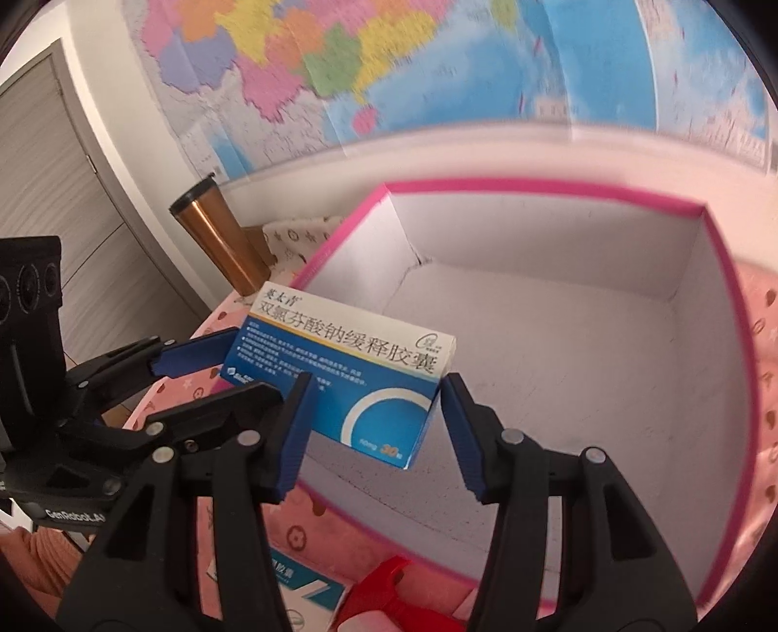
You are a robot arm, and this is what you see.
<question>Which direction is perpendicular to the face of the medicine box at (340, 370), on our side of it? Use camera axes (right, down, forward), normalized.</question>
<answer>x=-0.22, y=-0.37, z=-0.90</answer>
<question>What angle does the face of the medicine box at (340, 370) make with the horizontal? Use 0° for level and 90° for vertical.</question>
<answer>20°</answer>
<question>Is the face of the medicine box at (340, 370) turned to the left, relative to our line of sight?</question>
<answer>yes</answer>
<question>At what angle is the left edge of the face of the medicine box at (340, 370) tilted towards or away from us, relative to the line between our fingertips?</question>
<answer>away by 15°</answer>
